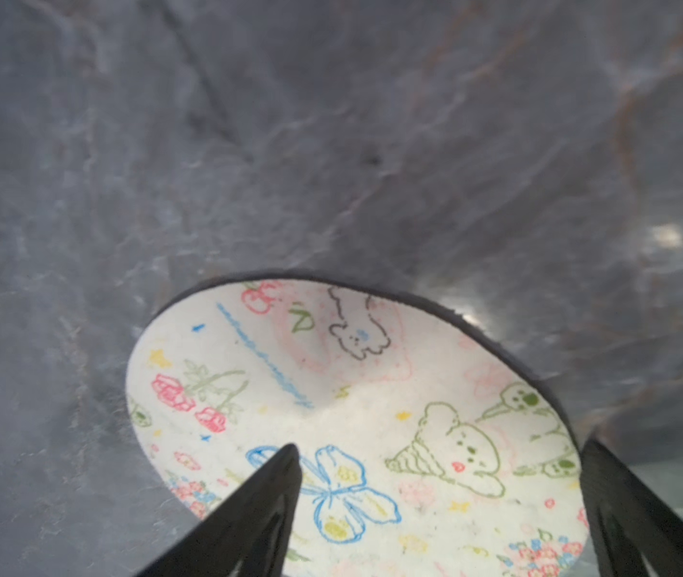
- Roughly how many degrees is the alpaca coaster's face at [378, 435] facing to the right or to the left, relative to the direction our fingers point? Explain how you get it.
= Normal (right, down, forward): [-0.43, 0.43, -0.79]
Fingers: [0.26, -0.46, 0.85]
Result: left by 11°
